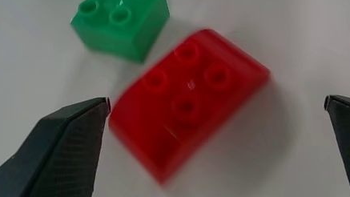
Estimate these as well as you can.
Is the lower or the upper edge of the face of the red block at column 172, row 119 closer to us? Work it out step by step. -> Normal (right, down, forward): x=-0.20, y=-0.36, z=-0.91
Result: lower
